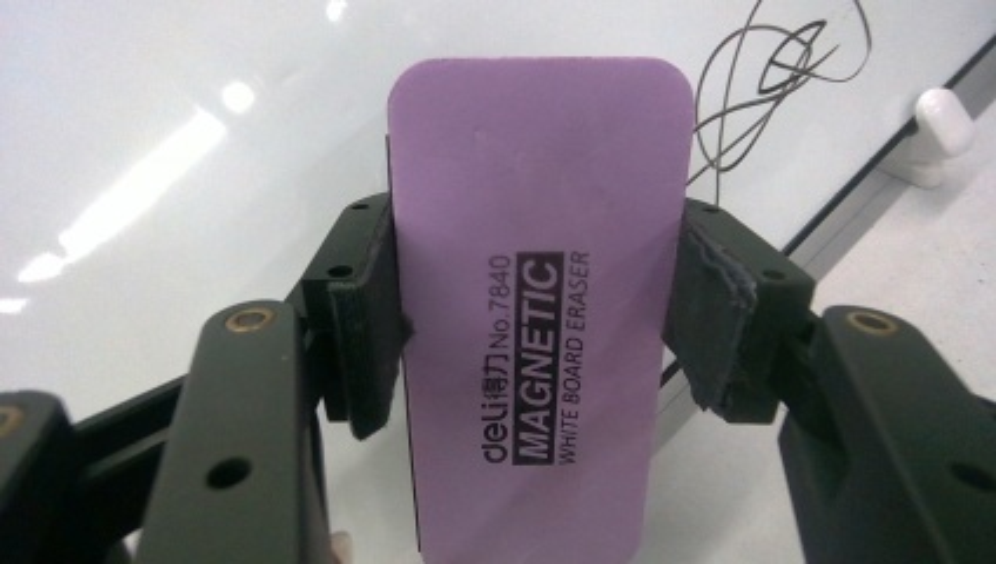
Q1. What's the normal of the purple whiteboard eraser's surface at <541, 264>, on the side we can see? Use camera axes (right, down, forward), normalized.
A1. (0.03, 0.25, -0.97)

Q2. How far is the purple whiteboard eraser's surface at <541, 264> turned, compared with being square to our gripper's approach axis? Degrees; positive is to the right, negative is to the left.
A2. 2

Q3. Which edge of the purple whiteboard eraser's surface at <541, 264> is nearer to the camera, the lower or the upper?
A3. the upper edge

